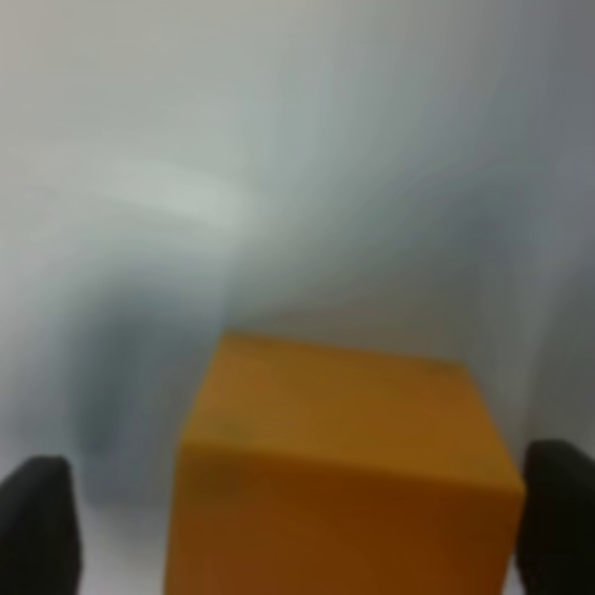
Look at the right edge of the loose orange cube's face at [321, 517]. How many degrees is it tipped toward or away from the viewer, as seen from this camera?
0 degrees
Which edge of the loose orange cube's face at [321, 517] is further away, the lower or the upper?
lower
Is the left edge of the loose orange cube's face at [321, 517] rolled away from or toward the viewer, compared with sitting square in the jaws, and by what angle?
away by 6 degrees
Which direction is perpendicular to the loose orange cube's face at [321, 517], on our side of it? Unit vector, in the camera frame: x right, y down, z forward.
x=-0.02, y=0.24, z=-0.97
